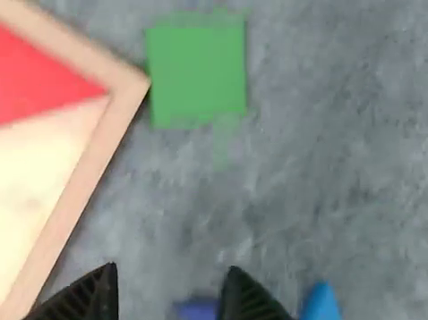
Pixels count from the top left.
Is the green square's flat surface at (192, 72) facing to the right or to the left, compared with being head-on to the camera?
right
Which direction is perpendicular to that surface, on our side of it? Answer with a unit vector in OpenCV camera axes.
[0.32, 0.00, -0.95]
